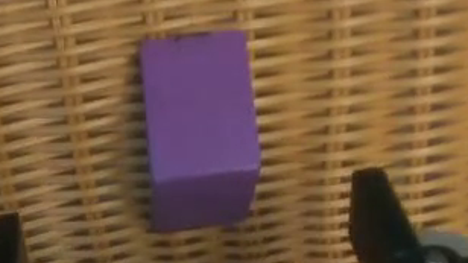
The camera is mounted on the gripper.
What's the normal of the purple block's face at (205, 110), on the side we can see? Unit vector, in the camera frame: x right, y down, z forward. [0.02, -0.37, -0.93]
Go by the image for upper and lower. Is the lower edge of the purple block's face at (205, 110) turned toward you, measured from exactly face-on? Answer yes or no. yes
